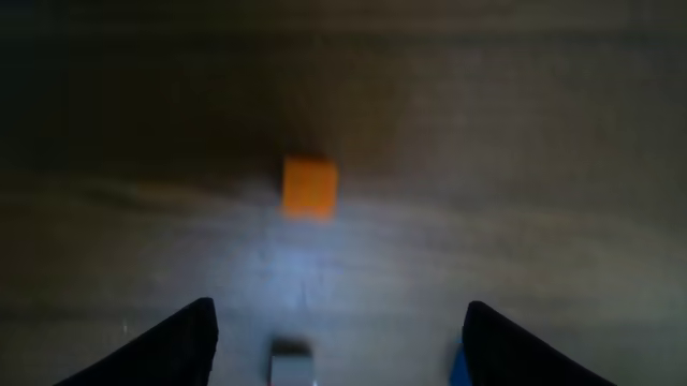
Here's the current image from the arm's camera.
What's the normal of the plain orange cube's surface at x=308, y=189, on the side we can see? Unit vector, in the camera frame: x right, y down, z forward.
(0.16, 0.16, -0.97)

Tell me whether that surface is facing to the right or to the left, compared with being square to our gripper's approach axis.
Right

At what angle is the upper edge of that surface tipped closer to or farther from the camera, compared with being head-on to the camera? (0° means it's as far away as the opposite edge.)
9 degrees closer

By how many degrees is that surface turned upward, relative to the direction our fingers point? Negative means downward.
17

